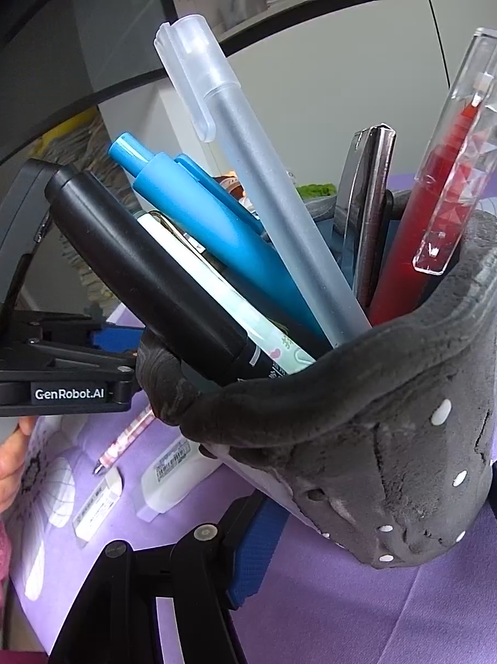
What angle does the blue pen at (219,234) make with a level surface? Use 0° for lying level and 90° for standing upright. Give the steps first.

Ends: left (119,135); right (324,334)
Axis, right to left (right, down, forward): x=-0.75, y=-0.61, z=-0.27
Up: x=-0.47, y=-0.72, z=-0.52
Result: 68°

